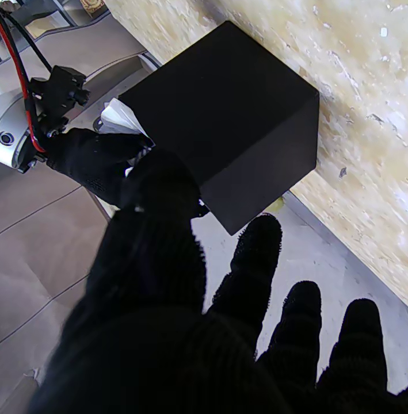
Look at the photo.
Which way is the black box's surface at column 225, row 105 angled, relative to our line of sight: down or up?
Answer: Up
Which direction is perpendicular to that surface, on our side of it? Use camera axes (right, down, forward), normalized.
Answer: [-0.28, -0.36, -0.89]
